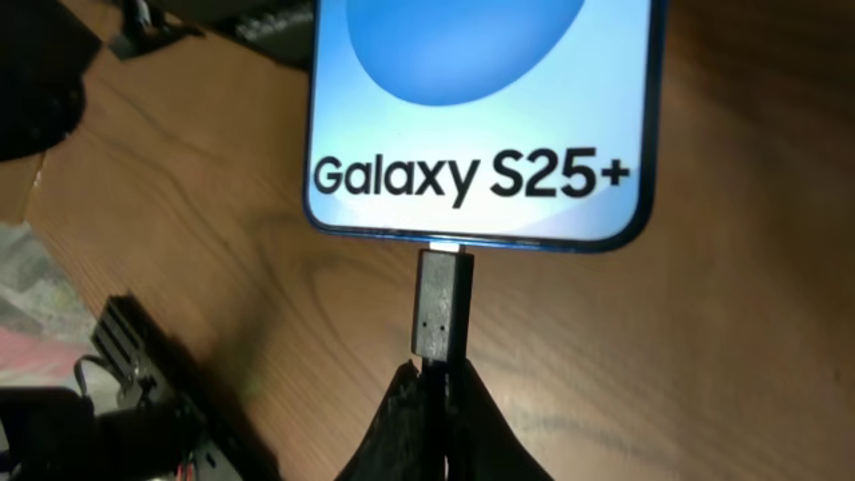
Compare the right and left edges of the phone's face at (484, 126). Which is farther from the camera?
the left edge
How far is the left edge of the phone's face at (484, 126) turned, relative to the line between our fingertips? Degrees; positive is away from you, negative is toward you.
24
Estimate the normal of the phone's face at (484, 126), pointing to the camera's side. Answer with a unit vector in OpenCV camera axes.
x=-0.40, y=0.01, z=-0.92
